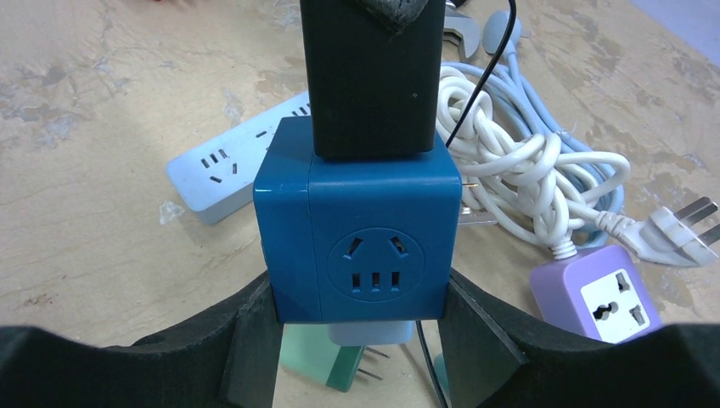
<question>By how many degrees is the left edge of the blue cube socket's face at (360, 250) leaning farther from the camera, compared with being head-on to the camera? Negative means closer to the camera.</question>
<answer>-2</answer>
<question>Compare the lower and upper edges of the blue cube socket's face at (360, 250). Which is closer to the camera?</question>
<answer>the upper edge</answer>
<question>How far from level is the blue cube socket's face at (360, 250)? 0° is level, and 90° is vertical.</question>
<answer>54 degrees</answer>
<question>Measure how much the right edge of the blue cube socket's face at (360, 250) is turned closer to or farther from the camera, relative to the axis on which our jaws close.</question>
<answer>2 degrees farther from the camera</answer>
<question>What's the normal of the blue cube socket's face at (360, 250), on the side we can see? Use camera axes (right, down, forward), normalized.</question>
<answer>(0.02, 0.48, -0.88)</answer>
